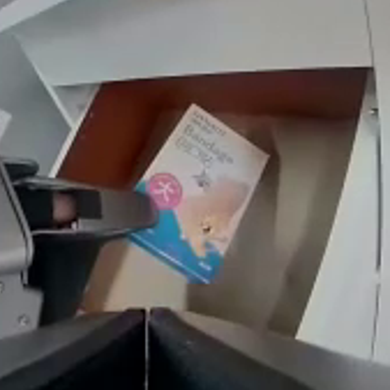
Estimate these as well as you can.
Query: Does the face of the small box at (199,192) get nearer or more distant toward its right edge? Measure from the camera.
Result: more distant
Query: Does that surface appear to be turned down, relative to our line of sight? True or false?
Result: false
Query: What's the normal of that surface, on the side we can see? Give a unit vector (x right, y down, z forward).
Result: (0.37, -0.19, -0.91)
